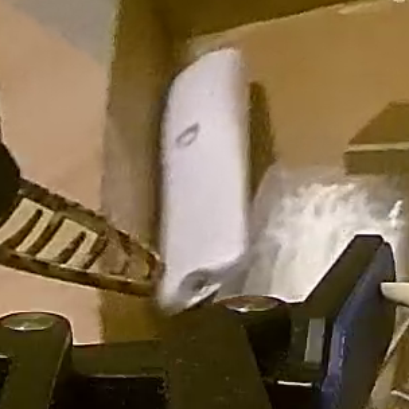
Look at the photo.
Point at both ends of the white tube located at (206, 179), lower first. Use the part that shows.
(206, 313) and (210, 45)
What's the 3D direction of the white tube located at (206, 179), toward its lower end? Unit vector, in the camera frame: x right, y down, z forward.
x=-0.02, y=0.62, z=-0.78
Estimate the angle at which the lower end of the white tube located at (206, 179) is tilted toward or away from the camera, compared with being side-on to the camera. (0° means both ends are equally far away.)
toward the camera by 54 deg
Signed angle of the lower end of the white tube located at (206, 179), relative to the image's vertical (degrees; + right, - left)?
-1
